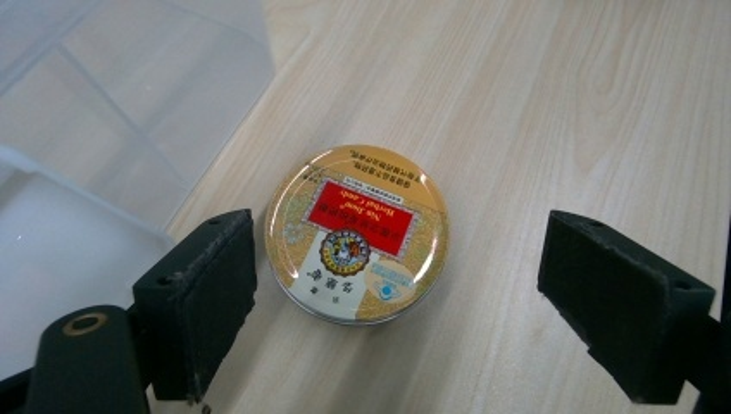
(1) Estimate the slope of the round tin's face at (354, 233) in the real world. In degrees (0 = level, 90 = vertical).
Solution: 0°.
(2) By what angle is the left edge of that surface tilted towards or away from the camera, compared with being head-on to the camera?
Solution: 0°.
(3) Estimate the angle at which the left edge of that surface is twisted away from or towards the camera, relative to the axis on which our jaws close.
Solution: 2° towards.
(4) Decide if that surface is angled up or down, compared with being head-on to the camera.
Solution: Up.
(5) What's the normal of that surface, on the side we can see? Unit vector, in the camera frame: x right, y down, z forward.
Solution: [0.03, -0.38, -0.92]
